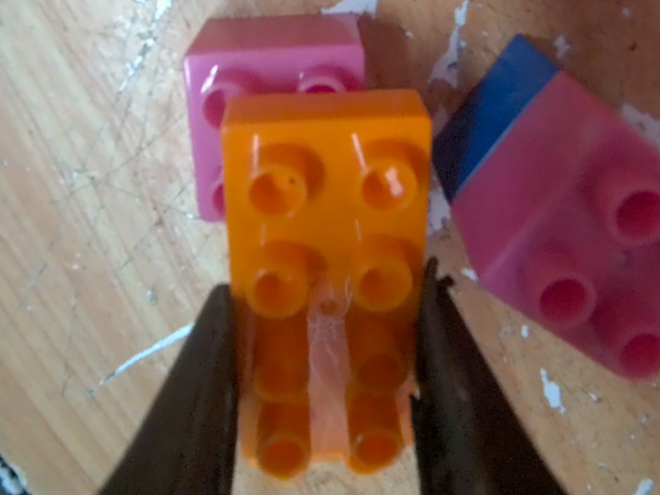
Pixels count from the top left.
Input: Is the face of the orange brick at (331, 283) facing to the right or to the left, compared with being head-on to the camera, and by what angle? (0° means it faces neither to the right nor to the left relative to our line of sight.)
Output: 1° to the right
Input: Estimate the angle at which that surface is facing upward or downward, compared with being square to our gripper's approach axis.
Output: 17° upward
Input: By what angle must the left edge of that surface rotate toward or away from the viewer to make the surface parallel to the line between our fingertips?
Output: turn it 1° away from the viewer
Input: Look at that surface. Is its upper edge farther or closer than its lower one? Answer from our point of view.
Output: closer
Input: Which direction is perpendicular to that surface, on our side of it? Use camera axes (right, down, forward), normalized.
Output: x=0.02, y=0.53, z=-0.85
